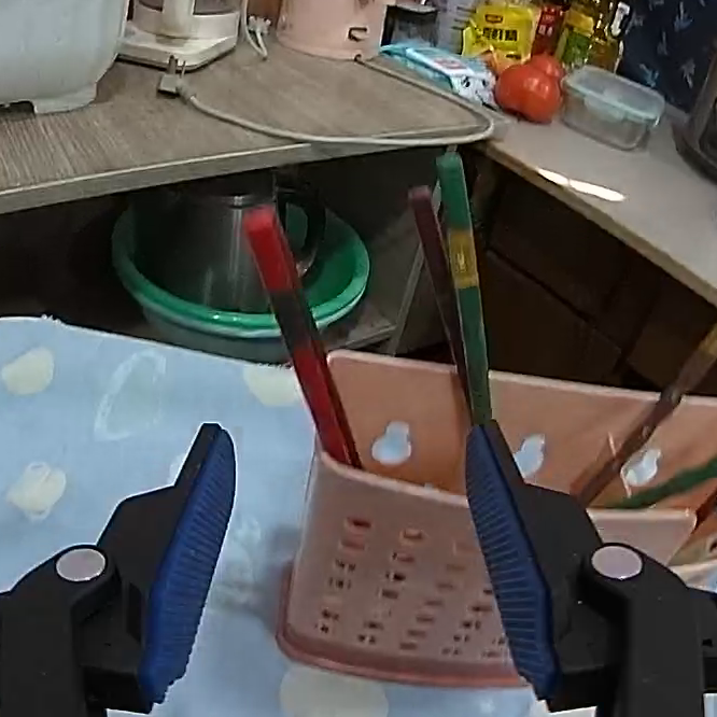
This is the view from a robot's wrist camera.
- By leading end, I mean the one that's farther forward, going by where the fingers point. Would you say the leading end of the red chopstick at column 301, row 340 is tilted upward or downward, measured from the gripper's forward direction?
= downward
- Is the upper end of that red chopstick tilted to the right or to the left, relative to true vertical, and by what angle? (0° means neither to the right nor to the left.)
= 24 degrees to the left
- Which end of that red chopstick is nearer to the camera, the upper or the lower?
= the upper end
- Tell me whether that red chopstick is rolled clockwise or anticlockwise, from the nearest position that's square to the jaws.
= anticlockwise
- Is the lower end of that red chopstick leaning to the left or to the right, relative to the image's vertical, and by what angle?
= 20 degrees to the right
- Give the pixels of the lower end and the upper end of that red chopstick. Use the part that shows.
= column 349, row 471 and column 256, row 207
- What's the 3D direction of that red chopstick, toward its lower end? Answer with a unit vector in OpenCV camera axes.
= (0.21, 0.72, 0.67)
